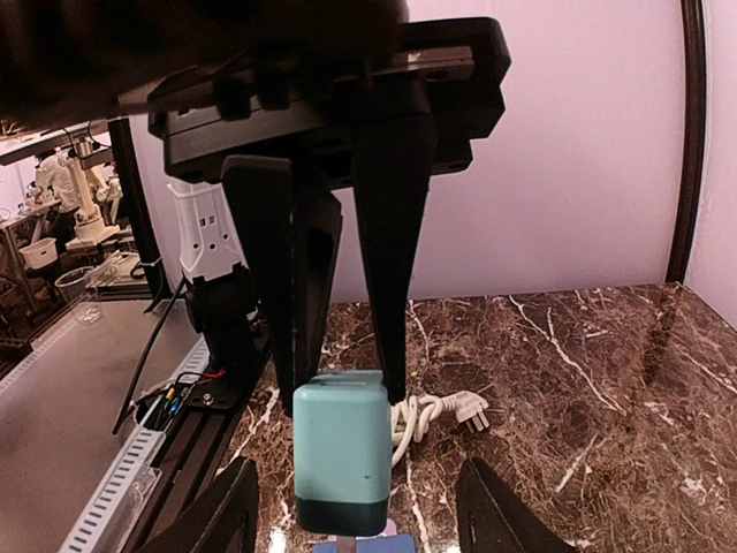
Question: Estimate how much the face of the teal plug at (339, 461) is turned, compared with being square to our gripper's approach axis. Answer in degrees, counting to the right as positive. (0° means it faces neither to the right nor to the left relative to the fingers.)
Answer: -9

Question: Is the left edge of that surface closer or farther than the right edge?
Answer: farther

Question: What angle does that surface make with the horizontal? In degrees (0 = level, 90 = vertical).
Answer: 56°

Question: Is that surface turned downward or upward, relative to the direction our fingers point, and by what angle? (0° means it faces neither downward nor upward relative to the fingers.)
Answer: upward by 33°

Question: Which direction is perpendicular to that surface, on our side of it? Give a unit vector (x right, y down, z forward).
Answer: (-0.12, -0.14, -0.98)

